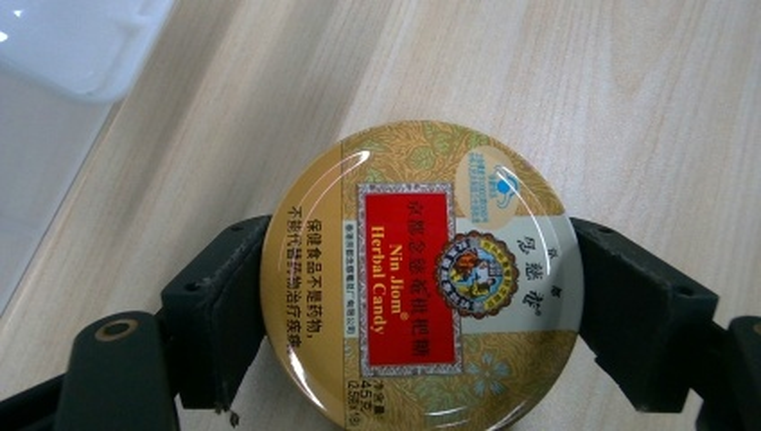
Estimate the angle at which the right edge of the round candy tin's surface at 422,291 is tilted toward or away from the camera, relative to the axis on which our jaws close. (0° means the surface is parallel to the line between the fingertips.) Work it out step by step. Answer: Normal (right, down, forward): (0.01, -0.15, -0.99)
Line between the fingertips: (1.00, 0.00, 0.00)
Result: 0°
